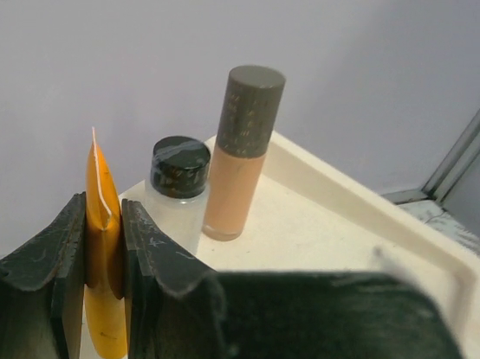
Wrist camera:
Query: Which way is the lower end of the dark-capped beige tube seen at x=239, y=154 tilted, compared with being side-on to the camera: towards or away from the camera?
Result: away from the camera
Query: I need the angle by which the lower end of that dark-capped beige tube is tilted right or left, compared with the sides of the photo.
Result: 12 degrees left
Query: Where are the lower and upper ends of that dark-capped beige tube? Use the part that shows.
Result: x=220, y=240 and x=258, y=65
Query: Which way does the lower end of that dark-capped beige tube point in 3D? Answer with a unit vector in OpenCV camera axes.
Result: [-0.18, 0.80, 0.57]
